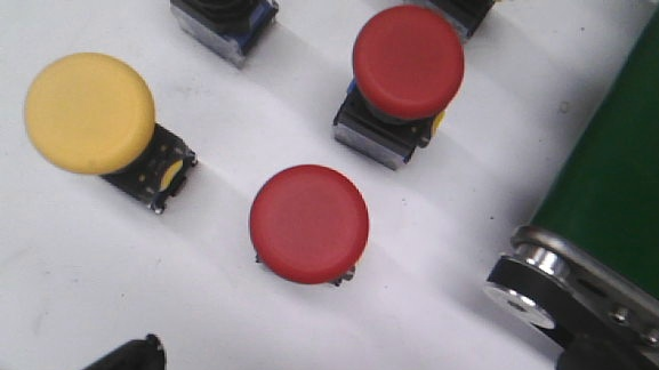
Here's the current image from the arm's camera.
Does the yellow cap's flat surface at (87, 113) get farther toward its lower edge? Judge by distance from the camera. No.
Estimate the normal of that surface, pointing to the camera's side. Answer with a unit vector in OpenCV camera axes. x=0.06, y=-0.23, z=-0.97
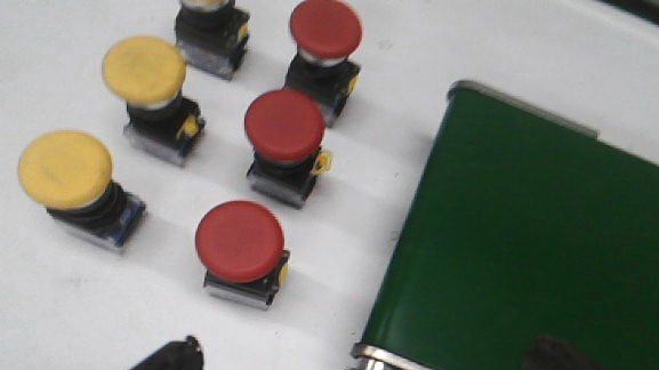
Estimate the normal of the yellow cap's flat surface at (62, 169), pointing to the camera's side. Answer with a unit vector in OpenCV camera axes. x=0.08, y=-0.42, z=-0.90
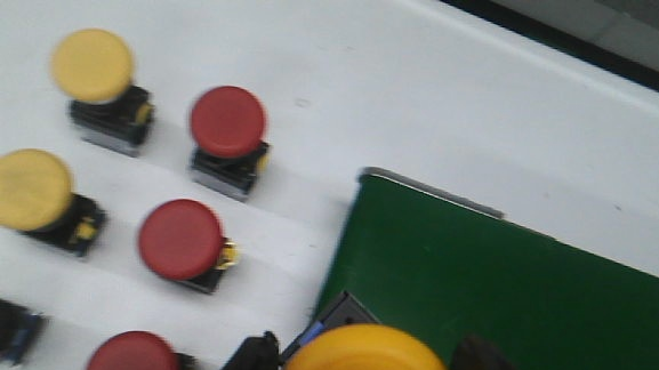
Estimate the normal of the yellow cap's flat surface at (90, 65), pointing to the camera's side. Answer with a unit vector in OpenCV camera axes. x=0.16, y=-0.30, z=-0.94
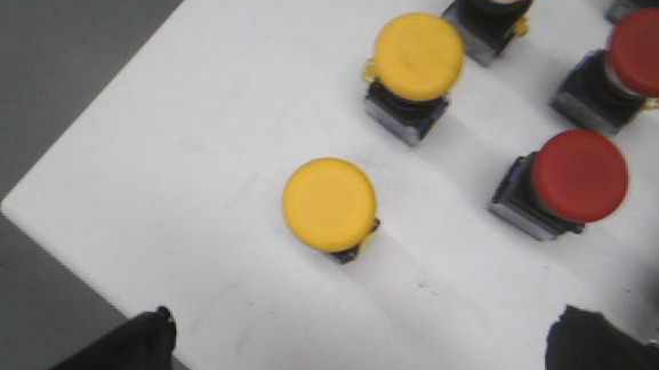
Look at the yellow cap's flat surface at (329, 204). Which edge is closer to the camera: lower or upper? The lower edge.
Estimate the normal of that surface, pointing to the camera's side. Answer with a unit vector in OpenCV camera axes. x=-0.04, y=-0.21, z=-0.98
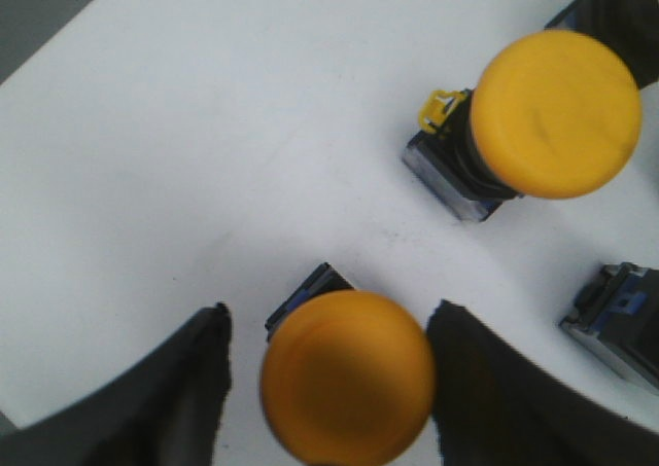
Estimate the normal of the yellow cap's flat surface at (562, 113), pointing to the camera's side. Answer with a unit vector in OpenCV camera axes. x=0.03, y=-0.03, z=-1.00
